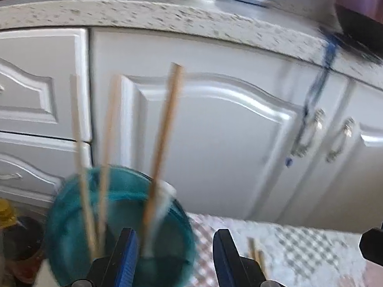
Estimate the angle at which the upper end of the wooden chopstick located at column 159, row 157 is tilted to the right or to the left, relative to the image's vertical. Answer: 12° to the right
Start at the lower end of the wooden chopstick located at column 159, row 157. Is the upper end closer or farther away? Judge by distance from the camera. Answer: closer
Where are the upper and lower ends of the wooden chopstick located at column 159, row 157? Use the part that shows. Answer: column 179, row 64 and column 141, row 251
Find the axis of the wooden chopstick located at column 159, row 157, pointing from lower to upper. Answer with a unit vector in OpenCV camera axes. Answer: (0.23, -0.96, -0.18)
